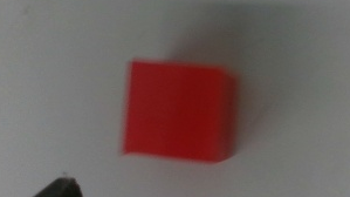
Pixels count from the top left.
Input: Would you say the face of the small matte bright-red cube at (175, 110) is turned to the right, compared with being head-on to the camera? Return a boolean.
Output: false
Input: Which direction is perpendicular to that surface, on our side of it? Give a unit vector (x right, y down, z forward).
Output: x=-0.25, y=-0.02, z=-0.97
